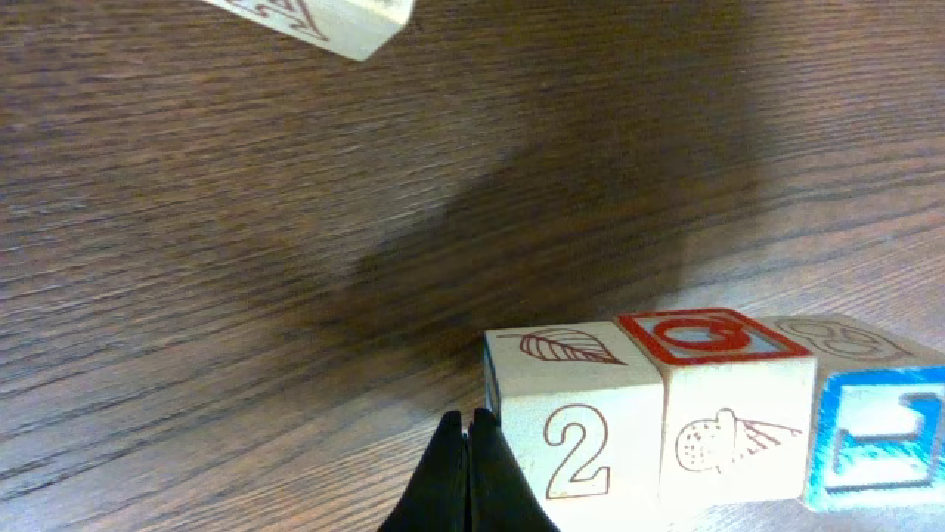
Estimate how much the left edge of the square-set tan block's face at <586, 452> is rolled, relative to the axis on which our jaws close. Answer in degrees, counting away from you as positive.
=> -4
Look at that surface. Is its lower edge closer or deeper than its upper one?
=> Deeper
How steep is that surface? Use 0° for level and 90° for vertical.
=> 21 degrees
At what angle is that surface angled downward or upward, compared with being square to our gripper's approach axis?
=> Upward by 12 degrees
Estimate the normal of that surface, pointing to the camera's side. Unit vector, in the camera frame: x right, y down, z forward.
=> (0.06, 0.24, -0.97)
